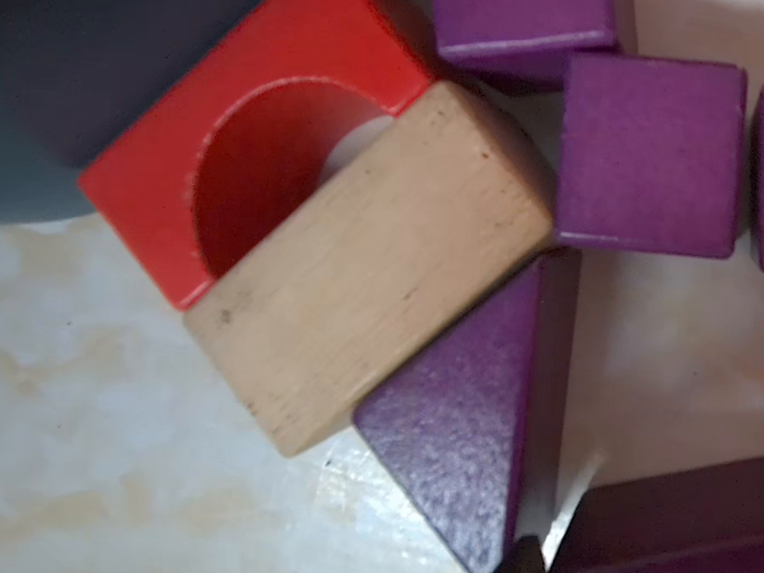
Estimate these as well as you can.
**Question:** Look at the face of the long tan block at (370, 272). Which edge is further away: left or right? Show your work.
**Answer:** Normal (right, down, forward): x=-0.52, y=0.08, z=-0.85
Result: Left.

